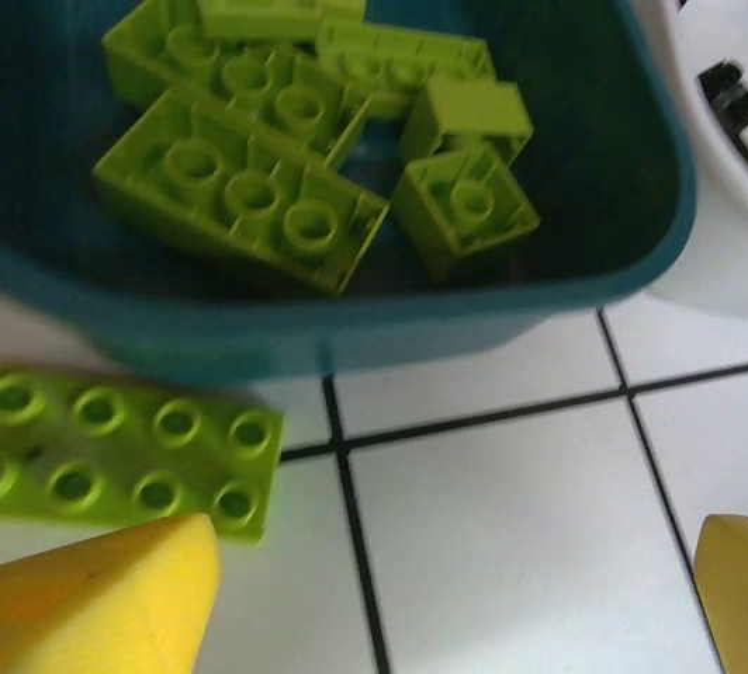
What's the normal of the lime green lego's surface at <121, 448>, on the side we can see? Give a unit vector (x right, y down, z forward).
x=0.24, y=-0.35, z=-0.90
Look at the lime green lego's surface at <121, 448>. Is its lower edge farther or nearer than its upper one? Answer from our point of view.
Nearer.
